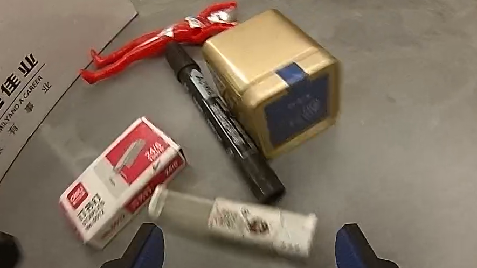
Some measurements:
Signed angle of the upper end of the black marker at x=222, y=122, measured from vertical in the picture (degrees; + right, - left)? -35
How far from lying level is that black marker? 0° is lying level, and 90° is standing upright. 0°
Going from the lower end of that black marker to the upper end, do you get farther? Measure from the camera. yes
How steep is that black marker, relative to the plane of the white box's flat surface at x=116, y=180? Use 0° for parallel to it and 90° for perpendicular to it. 4°
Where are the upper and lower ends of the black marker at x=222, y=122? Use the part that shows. x=168, y=44 and x=277, y=199
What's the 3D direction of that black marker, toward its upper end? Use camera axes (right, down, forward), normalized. x=-0.48, y=-0.67, z=0.57
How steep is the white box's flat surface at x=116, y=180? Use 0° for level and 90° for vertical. 5°
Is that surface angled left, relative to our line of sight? yes
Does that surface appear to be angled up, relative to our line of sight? yes
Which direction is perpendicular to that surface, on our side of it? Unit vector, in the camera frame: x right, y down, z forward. x=-0.19, y=-0.48, z=-0.86
